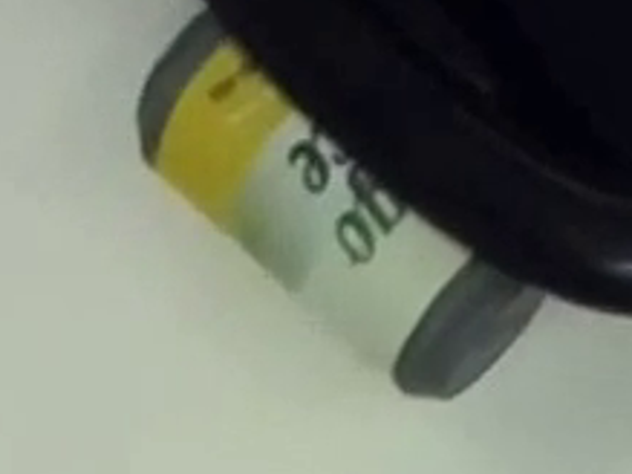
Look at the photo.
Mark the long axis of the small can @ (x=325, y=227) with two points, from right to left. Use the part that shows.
(x=486, y=374) and (x=153, y=69)
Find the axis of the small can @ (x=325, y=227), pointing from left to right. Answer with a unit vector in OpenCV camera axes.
x=0.73, y=0.63, z=-0.26
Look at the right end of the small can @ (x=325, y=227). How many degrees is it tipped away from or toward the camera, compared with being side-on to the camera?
15 degrees toward
